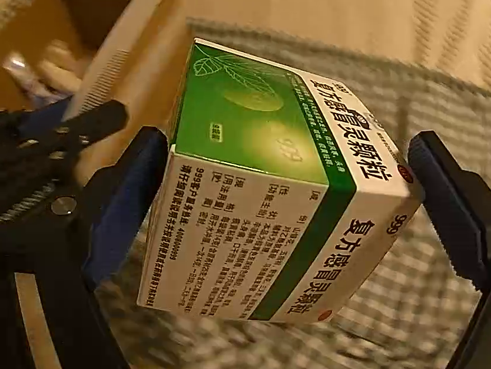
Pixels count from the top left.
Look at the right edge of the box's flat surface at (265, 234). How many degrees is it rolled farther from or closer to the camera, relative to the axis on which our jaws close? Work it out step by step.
Normal (right, down, forward): x=0.05, y=0.65, z=-0.76
Line between the fingertips: x=0.99, y=0.03, z=-0.11
Result: Farther by 9 degrees
